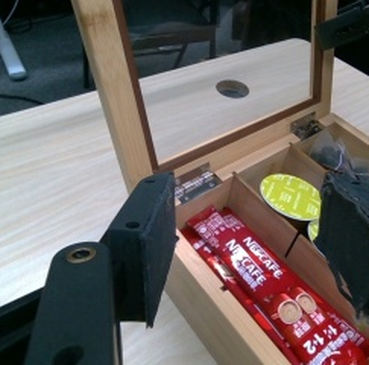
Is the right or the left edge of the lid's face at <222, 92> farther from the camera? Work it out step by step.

Normal (right, down, forward): (0.55, 0.21, -0.81)
Result: right

